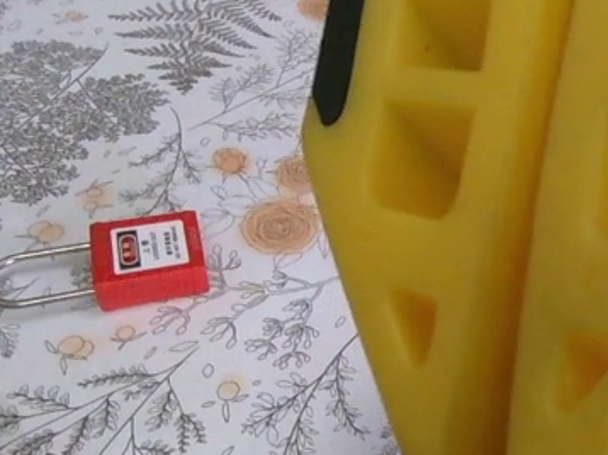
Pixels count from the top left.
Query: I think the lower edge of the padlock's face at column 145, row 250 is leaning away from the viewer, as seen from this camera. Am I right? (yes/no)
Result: No.
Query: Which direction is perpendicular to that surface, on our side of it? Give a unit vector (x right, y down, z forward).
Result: (0.00, -0.63, -0.78)
